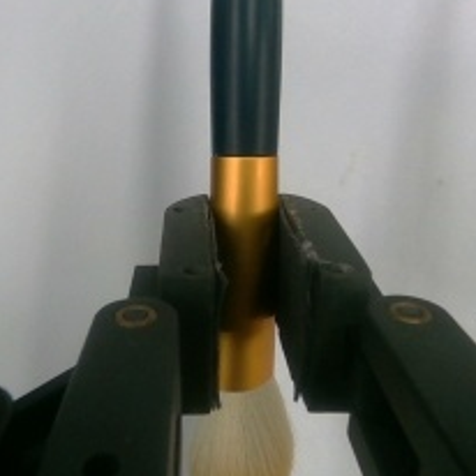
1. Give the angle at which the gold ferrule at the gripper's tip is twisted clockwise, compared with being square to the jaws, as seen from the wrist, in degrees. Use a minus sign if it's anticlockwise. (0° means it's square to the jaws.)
-3
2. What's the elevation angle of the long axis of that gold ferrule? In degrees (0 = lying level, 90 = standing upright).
23°
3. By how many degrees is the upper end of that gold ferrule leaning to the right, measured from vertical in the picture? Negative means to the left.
-1
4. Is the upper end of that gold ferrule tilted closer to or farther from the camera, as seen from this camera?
closer to the camera
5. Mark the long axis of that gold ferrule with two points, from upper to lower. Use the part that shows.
(243, 157) and (249, 389)
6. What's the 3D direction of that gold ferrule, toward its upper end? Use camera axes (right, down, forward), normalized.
[-0.03, -0.97, -0.26]
